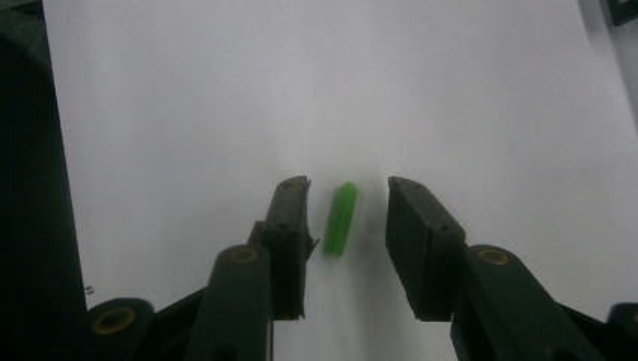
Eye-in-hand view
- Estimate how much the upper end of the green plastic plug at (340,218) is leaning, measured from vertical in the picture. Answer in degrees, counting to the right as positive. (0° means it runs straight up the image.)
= 14
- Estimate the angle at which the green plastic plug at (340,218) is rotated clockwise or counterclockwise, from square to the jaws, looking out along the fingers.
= CW by 15°
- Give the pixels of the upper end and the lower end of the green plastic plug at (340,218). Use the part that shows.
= (349,181) and (331,255)
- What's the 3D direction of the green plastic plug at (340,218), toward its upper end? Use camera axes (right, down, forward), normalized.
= [0.24, -0.97, 0.05]
